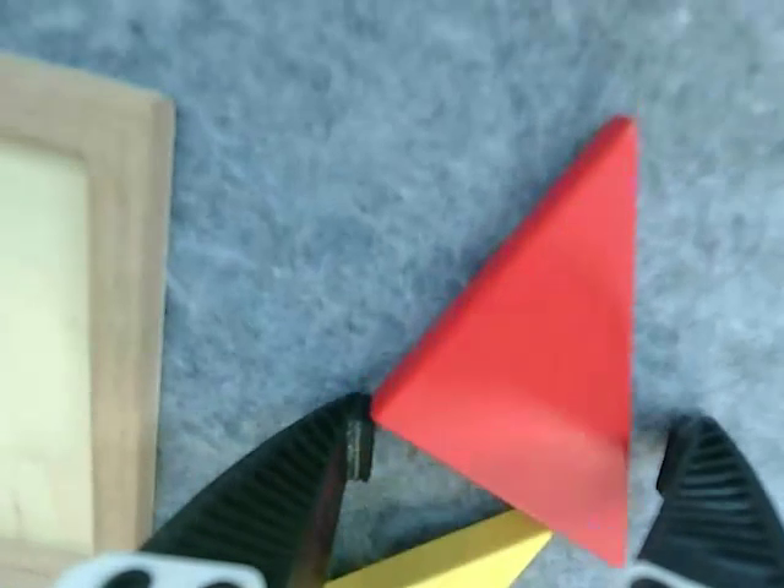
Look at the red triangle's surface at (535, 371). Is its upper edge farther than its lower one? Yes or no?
no
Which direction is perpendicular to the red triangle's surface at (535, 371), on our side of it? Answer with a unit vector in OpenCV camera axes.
(-0.01, 0.43, -0.90)
